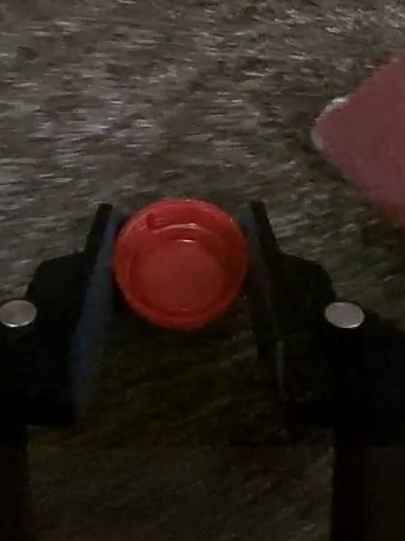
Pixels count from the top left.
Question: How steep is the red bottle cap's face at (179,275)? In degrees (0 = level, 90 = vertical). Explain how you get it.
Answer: Normal (right, down, forward): [0.06, -0.23, -0.97]
Up: [0.07, -0.32, -0.94]
Result: 5 degrees

